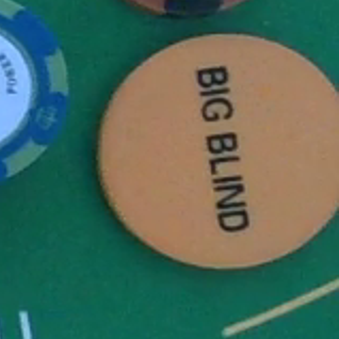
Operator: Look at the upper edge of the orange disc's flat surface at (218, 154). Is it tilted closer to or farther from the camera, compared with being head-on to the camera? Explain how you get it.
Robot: Normal (right, down, forward): x=0.39, y=-0.11, z=-0.91
Result: Farther
